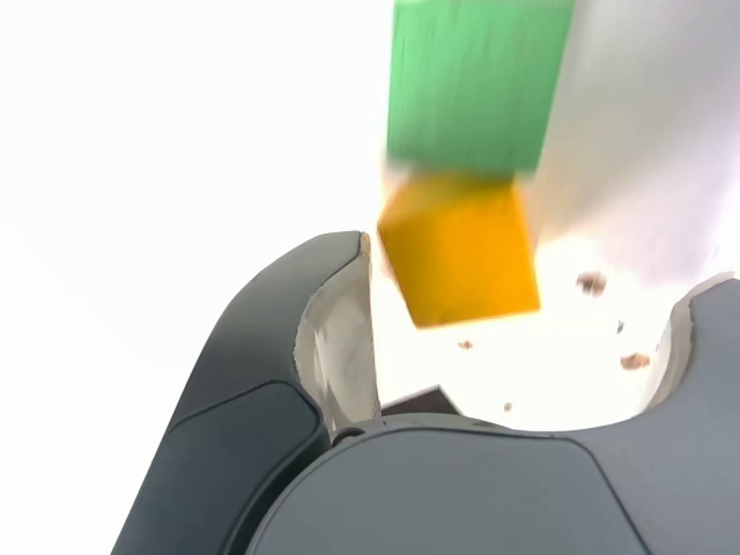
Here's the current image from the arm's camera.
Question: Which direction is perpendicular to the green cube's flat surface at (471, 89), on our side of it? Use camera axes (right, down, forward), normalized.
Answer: [-0.28, 0.51, -0.81]

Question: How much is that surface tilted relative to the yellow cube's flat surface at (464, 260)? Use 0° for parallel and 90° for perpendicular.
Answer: 7 degrees

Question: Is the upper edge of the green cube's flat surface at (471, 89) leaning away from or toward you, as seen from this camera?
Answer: toward

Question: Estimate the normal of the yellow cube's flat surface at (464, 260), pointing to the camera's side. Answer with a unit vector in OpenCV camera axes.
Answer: [-0.18, 0.47, -0.87]

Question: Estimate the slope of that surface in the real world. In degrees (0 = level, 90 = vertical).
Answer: 5 degrees

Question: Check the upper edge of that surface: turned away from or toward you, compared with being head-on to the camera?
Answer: toward

